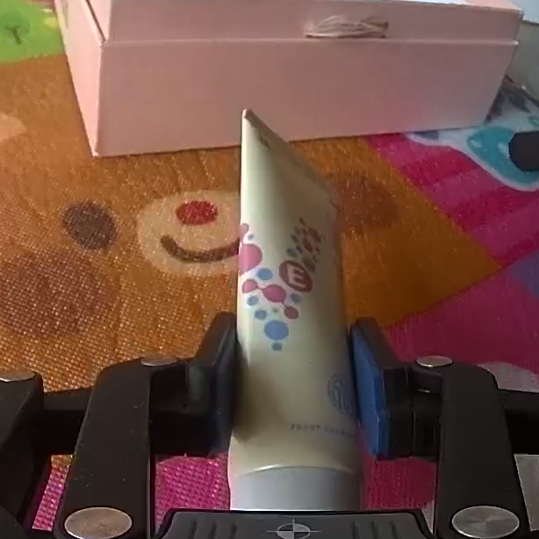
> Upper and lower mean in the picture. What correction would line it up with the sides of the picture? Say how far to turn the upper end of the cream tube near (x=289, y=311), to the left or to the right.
Turn it 3° right
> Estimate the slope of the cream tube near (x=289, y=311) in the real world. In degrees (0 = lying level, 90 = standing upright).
5°
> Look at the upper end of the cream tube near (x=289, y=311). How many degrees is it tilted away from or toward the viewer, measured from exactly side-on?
38° away
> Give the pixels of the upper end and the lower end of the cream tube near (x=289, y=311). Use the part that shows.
(x=278, y=109) and (x=301, y=512)
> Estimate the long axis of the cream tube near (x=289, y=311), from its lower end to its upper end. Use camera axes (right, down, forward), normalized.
[-0.03, -0.79, 0.62]
